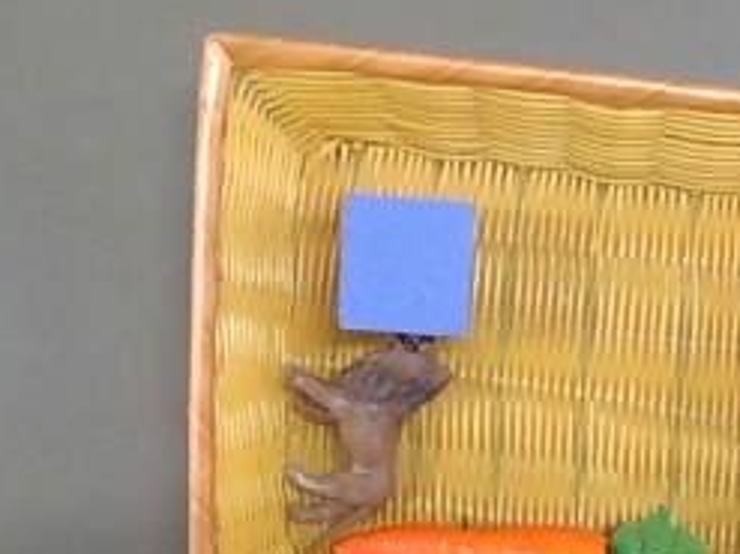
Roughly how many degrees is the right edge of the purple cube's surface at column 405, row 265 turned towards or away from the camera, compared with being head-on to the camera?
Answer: Towards the camera by 4°.
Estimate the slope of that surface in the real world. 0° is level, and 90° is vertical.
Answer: 3°.
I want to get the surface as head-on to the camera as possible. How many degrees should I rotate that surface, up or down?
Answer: Turn it down by 4°.
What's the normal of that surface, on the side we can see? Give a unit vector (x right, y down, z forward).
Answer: (-0.10, -0.06, -0.99)
